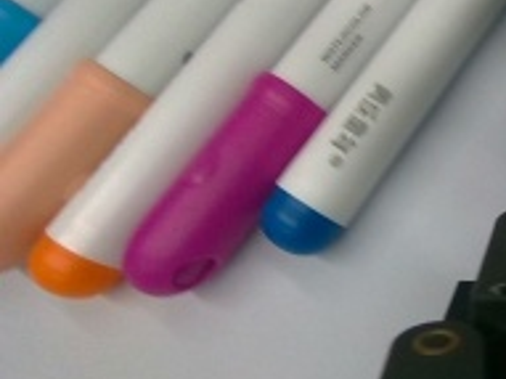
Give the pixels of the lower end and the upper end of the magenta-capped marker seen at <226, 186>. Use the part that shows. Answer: <151, 294> and <294, 88>
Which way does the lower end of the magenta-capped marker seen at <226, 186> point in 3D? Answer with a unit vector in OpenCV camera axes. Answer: (-0.52, 0.85, 0.07)
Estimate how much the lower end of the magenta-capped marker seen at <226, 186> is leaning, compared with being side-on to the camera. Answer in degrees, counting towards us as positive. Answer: -5
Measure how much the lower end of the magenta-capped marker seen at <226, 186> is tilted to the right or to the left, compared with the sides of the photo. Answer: Left by 35°.
